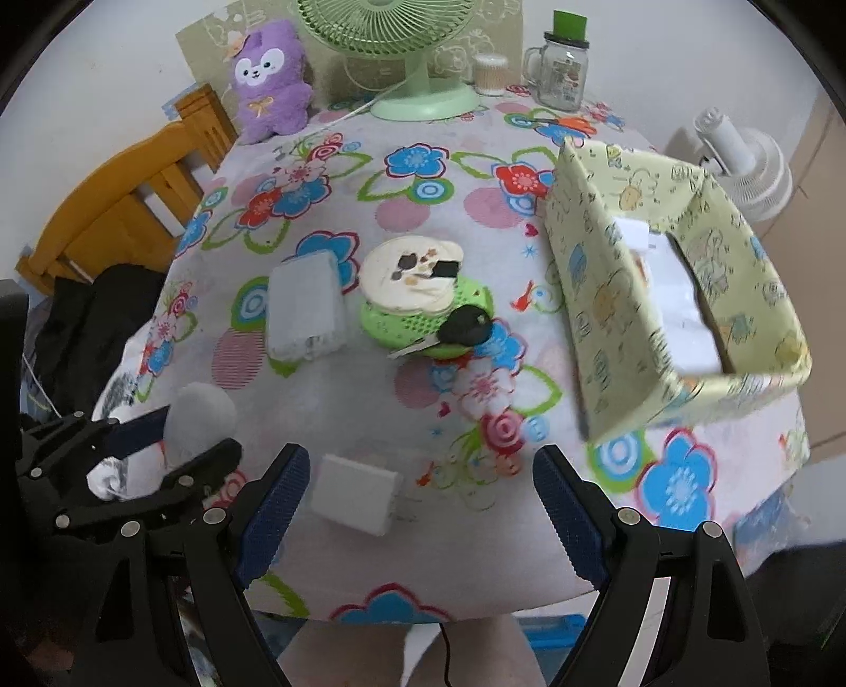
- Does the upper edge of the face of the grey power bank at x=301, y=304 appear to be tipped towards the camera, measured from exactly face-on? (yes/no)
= No
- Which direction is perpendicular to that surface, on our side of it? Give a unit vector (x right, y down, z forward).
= (-0.06, -0.44, -0.89)
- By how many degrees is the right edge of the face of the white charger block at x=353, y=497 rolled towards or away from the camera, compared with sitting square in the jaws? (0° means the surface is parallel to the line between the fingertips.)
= Towards by 7°
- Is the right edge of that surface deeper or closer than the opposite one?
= Closer
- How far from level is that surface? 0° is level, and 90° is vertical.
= 2°
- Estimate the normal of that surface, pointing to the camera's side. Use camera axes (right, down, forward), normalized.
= (-0.11, -0.43, -0.89)
